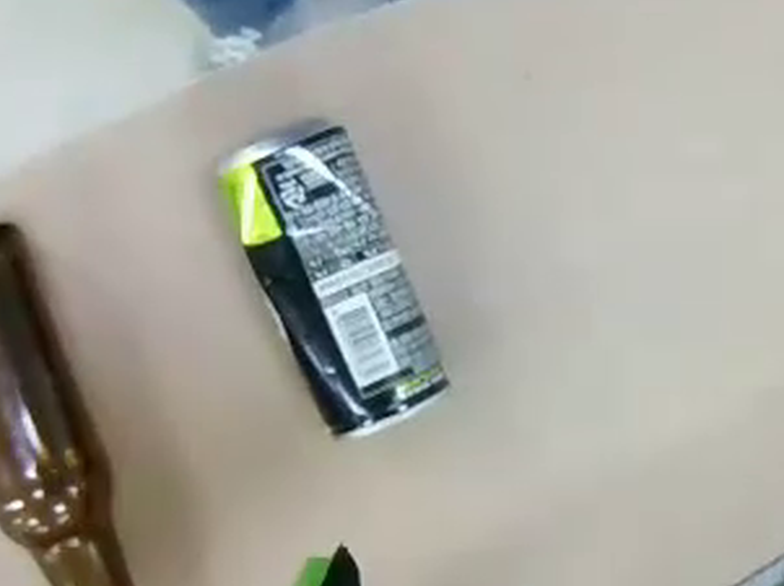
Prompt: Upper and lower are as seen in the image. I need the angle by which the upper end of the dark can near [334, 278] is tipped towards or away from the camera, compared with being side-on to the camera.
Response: towards by 1°

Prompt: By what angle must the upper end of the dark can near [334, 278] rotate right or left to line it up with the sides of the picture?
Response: turn it right by 22°

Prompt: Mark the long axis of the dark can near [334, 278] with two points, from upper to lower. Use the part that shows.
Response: [277, 132] and [393, 423]

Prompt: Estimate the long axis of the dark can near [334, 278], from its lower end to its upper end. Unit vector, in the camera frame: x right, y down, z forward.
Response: [-0.37, -0.93, -0.05]

